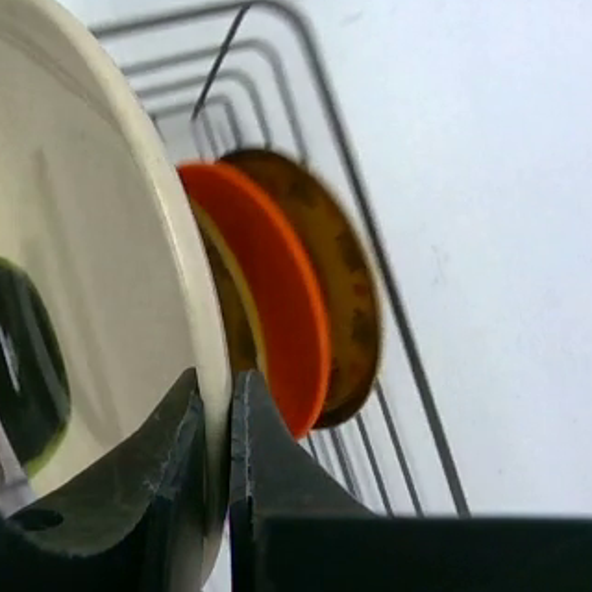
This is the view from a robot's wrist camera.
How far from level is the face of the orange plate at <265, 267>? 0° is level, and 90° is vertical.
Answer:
61 deg
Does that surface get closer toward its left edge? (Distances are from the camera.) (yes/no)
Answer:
no
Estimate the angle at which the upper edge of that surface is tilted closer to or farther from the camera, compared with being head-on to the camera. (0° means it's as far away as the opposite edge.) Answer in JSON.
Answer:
{"direction": "closer", "degrees": 12}
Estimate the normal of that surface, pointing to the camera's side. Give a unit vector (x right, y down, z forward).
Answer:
x=-0.63, y=0.19, z=-0.75
